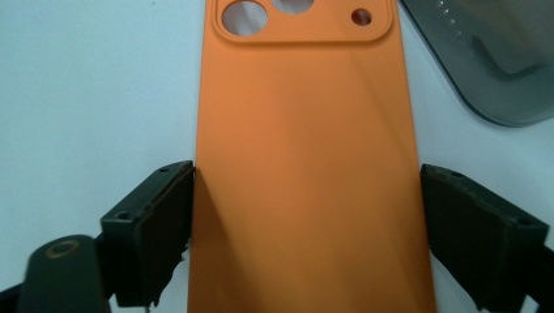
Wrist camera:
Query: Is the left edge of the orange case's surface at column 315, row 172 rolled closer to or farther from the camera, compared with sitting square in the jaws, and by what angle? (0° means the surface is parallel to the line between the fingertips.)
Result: farther from the camera by 1°
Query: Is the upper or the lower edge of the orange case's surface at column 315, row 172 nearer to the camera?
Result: the lower edge
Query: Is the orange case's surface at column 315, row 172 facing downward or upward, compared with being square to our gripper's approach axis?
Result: upward
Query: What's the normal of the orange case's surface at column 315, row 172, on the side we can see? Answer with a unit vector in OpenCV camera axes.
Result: [-0.01, -0.24, -0.97]
